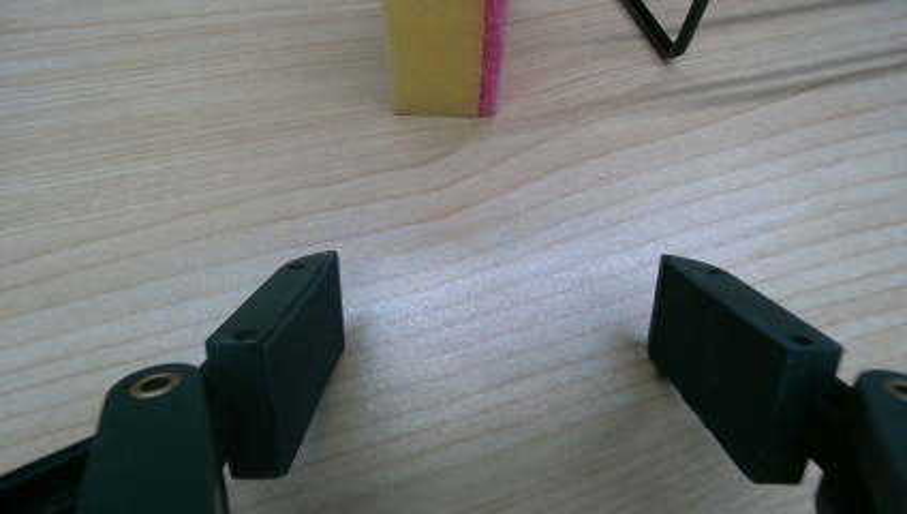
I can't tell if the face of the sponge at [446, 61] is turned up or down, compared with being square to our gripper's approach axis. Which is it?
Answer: Down
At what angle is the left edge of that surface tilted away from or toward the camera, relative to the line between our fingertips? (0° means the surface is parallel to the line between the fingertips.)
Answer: Away from the camera by 5 deg
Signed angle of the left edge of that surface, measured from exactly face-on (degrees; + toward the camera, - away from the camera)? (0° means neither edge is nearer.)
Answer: -8
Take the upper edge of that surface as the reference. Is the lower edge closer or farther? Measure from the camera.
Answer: Farther
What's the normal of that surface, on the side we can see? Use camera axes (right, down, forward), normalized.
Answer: [-0.10, 0.87, -0.48]
